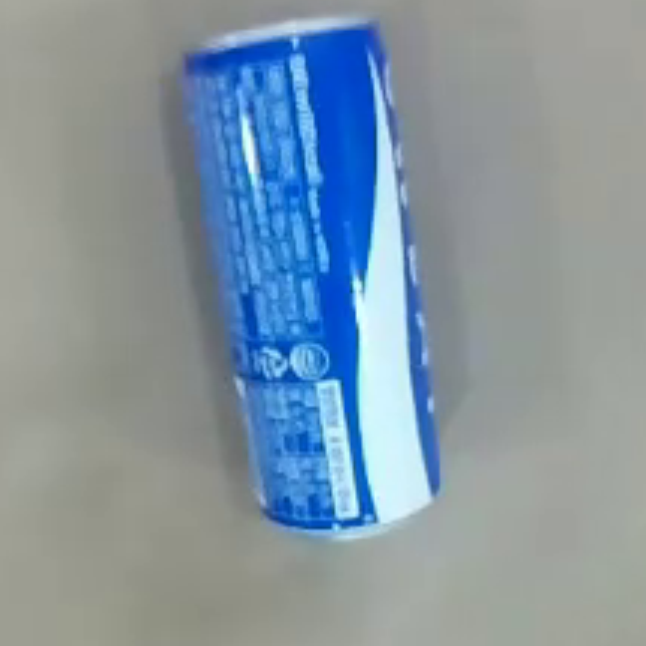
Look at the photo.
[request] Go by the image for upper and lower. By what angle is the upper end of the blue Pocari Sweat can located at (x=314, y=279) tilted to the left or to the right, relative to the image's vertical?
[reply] to the left by 7°
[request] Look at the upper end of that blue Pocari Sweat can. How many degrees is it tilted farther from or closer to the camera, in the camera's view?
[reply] closer to the camera by 11°
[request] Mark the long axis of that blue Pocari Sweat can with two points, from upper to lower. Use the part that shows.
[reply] (x=283, y=23) and (x=347, y=535)
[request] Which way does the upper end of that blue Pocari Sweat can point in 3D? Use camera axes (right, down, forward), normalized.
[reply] [-0.12, -0.97, -0.22]
